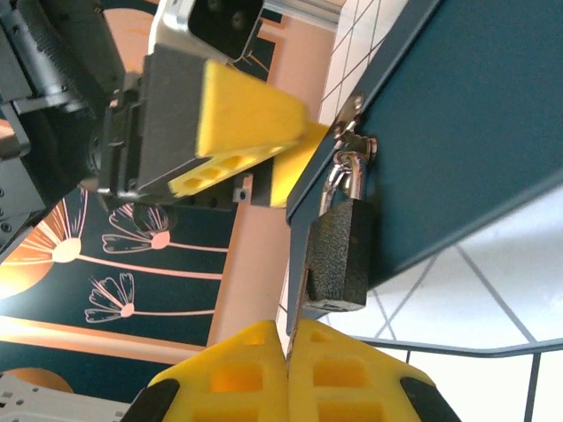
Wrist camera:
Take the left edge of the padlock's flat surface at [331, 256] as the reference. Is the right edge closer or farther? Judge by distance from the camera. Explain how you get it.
Normal (right, down, forward): [-0.88, -0.23, -0.41]
Result: Closer

